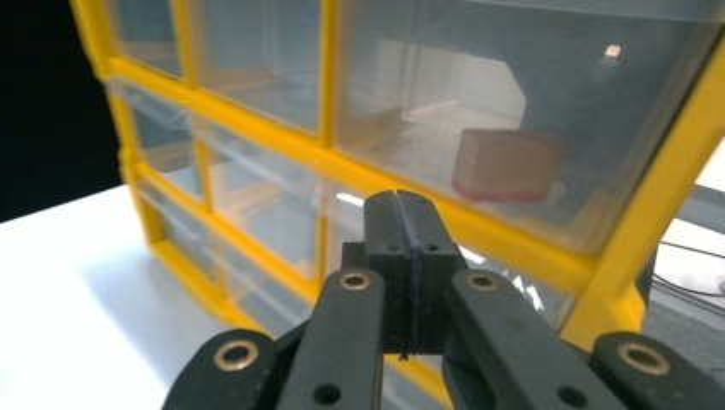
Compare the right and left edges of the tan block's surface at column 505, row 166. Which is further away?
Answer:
The left edge.
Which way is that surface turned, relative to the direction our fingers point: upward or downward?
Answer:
Down.
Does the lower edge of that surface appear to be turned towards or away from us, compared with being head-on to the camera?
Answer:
Away.
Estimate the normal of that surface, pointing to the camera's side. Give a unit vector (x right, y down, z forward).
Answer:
(-0.65, 0.35, -0.67)
